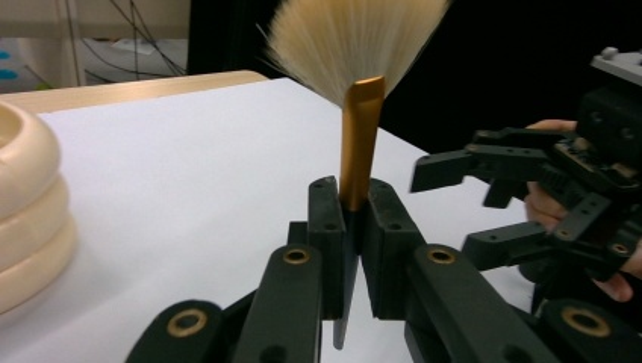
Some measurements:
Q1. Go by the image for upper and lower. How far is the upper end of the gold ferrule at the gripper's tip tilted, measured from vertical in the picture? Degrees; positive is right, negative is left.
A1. 5

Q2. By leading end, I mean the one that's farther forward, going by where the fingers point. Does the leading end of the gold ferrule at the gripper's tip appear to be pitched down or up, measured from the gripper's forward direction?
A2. down

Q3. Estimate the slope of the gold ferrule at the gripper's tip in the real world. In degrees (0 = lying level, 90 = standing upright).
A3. 75°

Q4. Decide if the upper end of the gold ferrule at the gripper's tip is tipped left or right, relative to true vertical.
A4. left

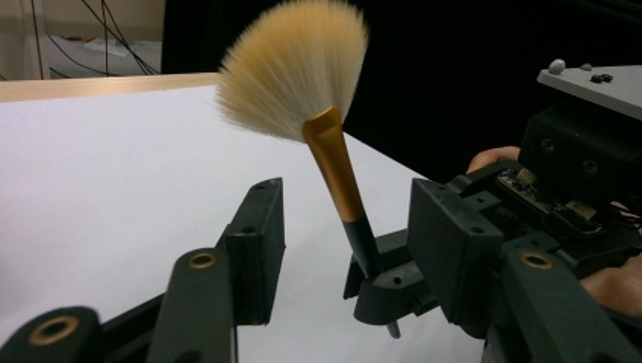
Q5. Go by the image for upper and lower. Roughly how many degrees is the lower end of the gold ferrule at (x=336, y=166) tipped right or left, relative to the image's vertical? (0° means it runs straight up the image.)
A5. right by 21°

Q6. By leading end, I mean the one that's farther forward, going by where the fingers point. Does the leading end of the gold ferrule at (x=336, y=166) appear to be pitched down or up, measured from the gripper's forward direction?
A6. down

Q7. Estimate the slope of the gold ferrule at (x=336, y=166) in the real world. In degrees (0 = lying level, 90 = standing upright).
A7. 52°

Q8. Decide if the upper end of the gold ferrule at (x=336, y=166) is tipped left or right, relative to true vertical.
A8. left

